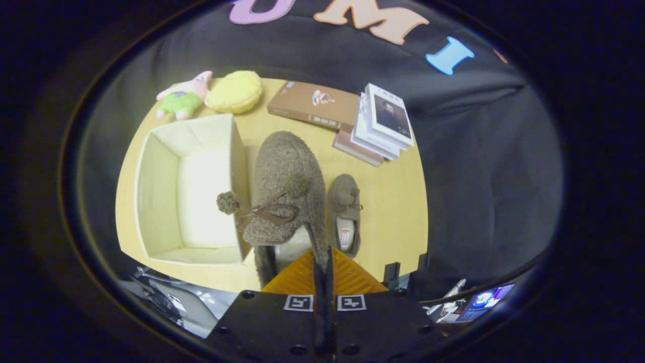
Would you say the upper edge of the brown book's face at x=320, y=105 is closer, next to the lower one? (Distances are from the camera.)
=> No.
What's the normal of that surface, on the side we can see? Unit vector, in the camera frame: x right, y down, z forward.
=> x=0.17, y=-0.30, z=-0.94
